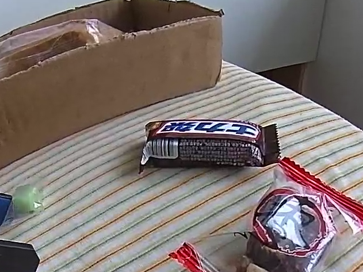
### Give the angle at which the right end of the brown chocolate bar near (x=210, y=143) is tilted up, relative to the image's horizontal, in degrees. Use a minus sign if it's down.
0

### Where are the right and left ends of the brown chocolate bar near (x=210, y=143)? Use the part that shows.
(x=280, y=146) and (x=139, y=145)

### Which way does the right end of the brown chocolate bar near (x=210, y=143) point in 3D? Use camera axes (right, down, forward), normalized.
x=1.00, y=-0.02, z=-0.03

